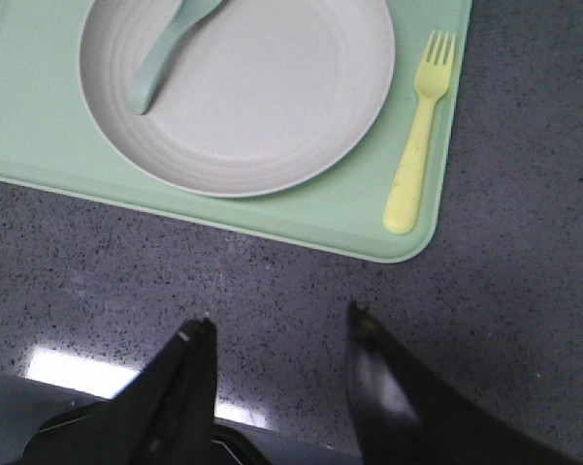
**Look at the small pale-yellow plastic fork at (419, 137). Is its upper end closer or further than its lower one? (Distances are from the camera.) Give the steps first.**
Ends: upper (446, 31); lower (395, 233)
Axis, lower to upper (right, down, forward): x=0.28, y=-0.93, z=0.22
Result: Further.

